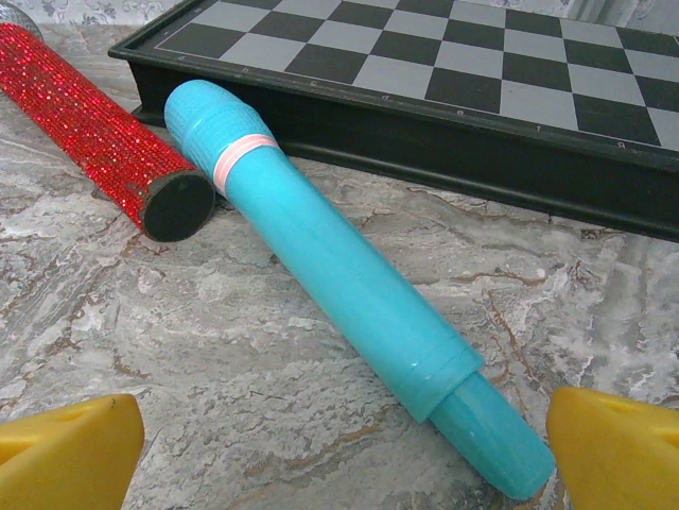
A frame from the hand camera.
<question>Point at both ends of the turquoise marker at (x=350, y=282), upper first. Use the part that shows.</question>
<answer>(x=176, y=88) and (x=537, y=491)</answer>
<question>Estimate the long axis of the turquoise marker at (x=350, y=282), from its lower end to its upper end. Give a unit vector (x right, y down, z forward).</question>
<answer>(-0.61, -0.67, 0.42)</answer>
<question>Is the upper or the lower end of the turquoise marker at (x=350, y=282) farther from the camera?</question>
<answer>Upper.</answer>
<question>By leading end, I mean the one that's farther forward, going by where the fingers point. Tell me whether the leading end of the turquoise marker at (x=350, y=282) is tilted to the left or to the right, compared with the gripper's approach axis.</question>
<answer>Left.</answer>
